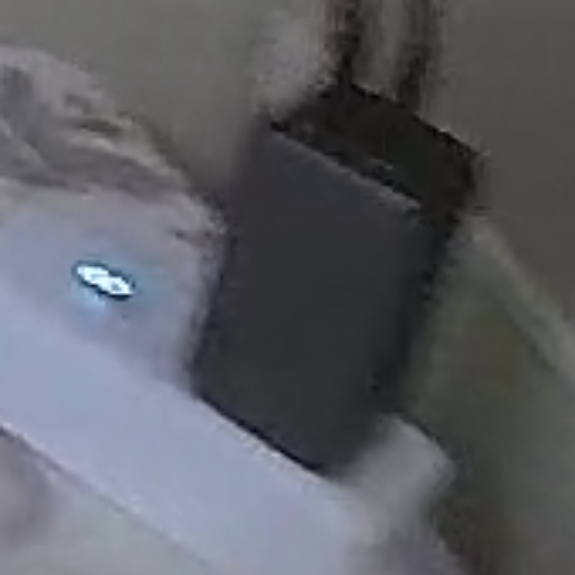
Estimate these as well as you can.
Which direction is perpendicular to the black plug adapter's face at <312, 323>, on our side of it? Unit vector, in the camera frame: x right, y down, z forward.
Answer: (-0.35, 0.37, -0.86)
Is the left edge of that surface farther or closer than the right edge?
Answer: farther
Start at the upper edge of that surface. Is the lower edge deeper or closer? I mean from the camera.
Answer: deeper
